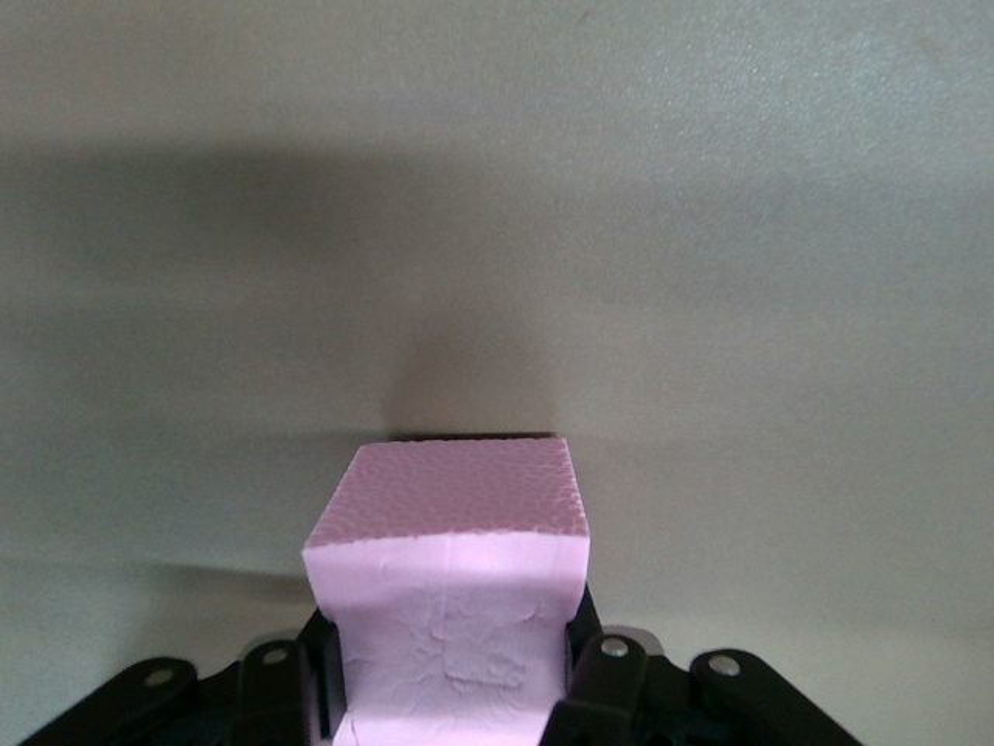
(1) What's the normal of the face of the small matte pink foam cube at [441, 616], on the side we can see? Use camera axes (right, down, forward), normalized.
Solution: x=0.02, y=0.19, z=-0.98
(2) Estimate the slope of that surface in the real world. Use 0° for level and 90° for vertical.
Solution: 10°
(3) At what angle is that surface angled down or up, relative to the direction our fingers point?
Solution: Down by 5°
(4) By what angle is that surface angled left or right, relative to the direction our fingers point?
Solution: Right by 1°
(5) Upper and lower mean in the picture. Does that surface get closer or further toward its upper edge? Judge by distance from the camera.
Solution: Closer
